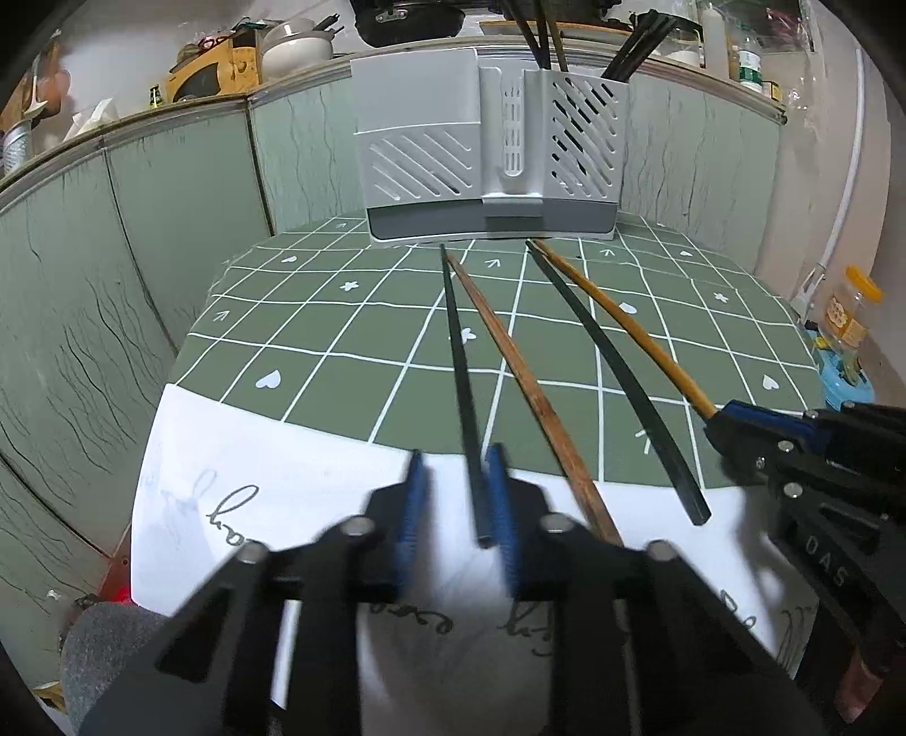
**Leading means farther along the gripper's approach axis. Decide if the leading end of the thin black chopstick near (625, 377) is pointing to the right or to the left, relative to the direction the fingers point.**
left

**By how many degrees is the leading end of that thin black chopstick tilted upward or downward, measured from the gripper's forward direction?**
up by 28°

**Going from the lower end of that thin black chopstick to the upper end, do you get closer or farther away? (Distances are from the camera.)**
farther away

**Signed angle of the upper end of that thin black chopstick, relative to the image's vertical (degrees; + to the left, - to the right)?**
32

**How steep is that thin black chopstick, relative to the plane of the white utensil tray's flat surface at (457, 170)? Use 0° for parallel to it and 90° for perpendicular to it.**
87°

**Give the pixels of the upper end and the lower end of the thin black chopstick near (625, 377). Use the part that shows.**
(526, 242) and (703, 523)

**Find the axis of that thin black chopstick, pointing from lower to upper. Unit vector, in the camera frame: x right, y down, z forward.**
x=-0.13, y=-0.66, z=0.74

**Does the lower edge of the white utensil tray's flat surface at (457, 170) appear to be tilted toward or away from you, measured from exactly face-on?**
away

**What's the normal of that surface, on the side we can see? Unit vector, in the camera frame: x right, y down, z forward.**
x=0.07, y=0.66, z=-0.75

